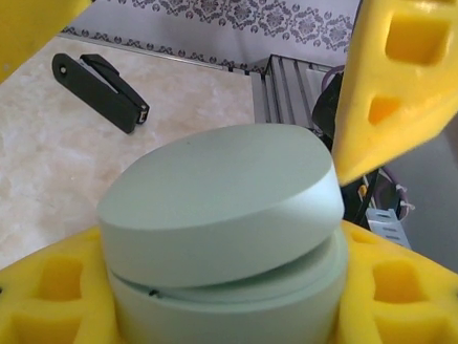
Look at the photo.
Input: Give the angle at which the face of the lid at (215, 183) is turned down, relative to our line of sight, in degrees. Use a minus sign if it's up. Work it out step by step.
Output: Normal (right, down, forward): (-0.19, -0.90, -0.39)
Result: -66
